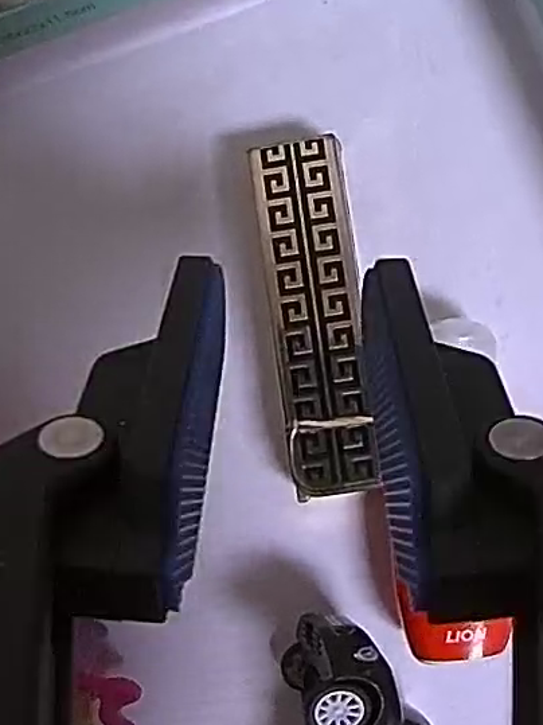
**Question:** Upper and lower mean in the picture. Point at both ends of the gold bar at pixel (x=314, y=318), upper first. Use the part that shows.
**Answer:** (x=293, y=136) and (x=335, y=499)

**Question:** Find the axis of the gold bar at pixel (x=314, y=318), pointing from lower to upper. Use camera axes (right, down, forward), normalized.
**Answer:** x=-0.10, y=-0.99, z=0.04

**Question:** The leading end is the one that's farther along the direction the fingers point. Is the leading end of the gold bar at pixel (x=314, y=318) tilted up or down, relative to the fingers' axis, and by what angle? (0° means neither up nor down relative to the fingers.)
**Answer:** up by 52 degrees

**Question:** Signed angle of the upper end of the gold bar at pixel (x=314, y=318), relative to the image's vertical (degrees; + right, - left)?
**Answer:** -7

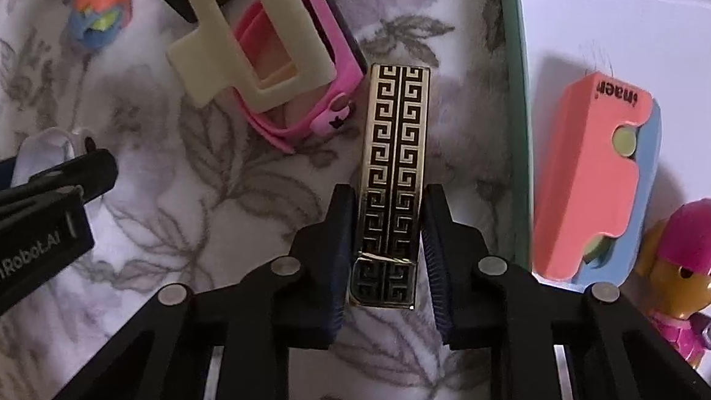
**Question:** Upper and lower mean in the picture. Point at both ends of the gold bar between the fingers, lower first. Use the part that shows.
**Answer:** (x=380, y=307) and (x=401, y=65)

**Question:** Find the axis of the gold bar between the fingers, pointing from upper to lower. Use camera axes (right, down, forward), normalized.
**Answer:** x=-0.10, y=0.99, z=-0.07

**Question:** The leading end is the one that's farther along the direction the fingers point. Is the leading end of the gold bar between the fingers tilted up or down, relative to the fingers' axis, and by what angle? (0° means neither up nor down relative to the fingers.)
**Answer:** up by 55 degrees

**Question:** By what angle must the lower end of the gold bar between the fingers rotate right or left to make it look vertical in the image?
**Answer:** turn it right by 5 degrees

